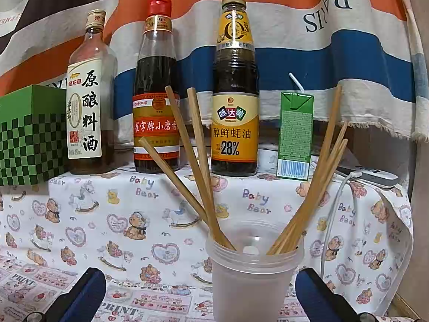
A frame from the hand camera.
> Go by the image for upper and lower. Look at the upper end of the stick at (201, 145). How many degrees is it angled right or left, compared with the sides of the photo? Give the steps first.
Ends: upper (190, 87); lower (210, 202)
Result: 10° left.
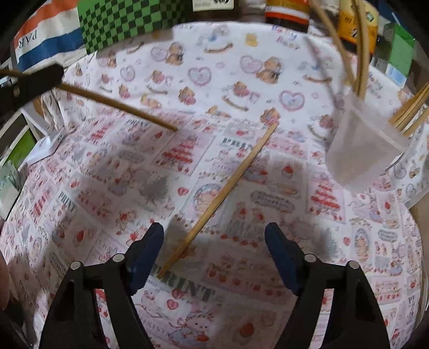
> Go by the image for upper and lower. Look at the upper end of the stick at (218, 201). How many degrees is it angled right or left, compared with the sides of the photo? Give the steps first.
Ends: upper (276, 121); lower (157, 277)
Result: 37° right.
